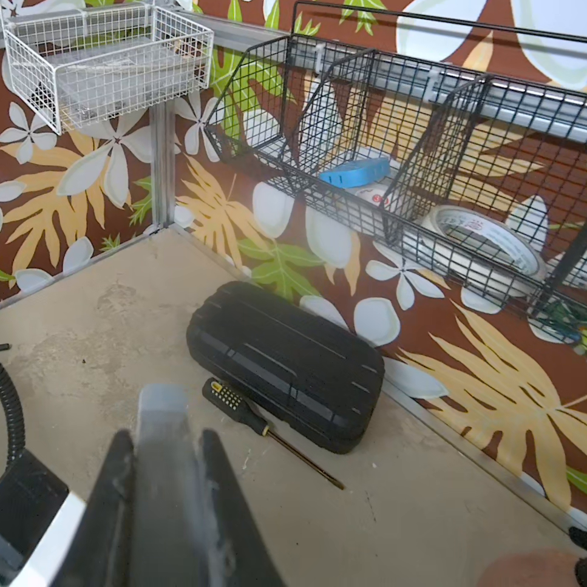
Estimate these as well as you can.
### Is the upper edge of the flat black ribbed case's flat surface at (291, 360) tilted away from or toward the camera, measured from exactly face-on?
Away

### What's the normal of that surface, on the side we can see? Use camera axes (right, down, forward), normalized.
(0.18, -0.72, -0.67)

